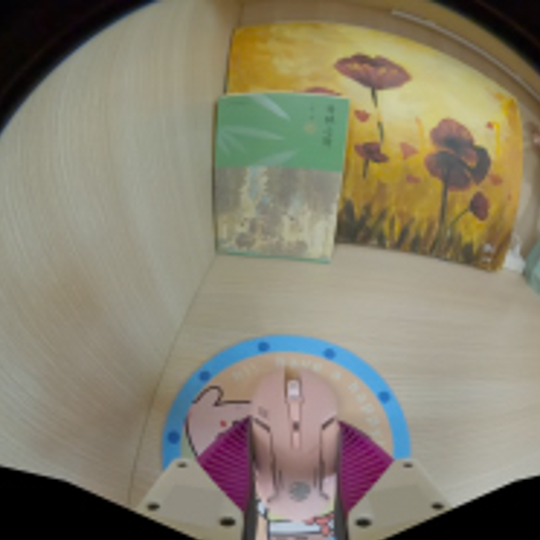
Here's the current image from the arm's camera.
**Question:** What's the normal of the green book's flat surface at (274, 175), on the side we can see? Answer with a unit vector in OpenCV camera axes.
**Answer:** x=-0.18, y=0.41, z=-0.89

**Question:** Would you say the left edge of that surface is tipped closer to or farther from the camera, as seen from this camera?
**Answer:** Farther

